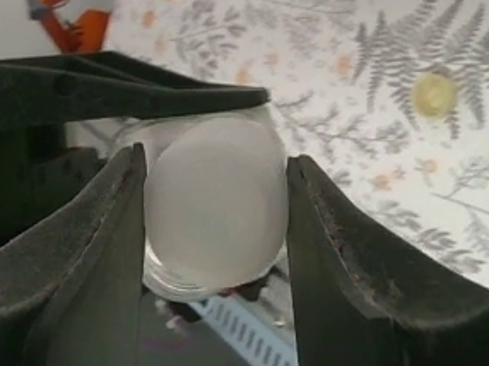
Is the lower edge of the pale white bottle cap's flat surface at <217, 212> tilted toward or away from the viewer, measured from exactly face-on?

away

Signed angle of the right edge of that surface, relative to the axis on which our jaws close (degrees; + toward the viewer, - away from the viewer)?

1

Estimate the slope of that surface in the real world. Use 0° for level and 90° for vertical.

48 degrees

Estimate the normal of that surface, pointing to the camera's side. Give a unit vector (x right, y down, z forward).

[0.01, 0.20, -0.98]

